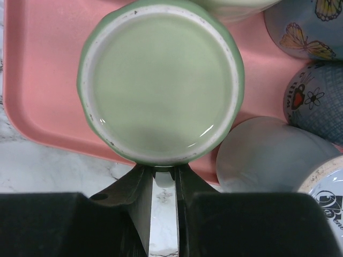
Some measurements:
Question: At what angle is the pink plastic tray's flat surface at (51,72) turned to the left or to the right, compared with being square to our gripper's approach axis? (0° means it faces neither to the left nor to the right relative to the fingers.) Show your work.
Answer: Normal (right, down, forward): (0.01, 0.30, -0.95)
Fingers: (0.00, -0.76, 0.65)
Result: 1 degree right

